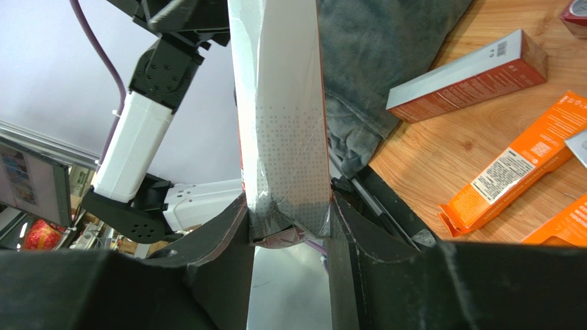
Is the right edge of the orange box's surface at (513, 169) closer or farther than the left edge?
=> Closer.
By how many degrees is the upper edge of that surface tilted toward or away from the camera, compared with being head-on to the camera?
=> Away by 18°.
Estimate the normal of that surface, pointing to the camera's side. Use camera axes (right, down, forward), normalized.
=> (-0.85, -0.29, -0.44)
